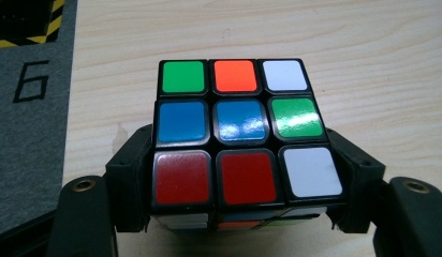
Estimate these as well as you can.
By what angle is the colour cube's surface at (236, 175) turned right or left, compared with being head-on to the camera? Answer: 8 degrees right
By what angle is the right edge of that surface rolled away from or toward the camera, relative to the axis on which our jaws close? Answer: 3 degrees away from the camera
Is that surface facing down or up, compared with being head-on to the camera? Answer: Up
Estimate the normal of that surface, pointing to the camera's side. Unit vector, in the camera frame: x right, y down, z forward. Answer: (0.08, -0.48, -0.88)
